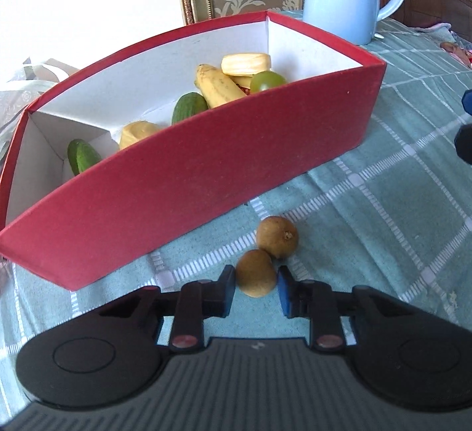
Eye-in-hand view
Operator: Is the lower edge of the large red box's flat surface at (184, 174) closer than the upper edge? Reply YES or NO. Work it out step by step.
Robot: Normal (right, down, forward): [0.46, 0.74, -0.49]
Result: NO
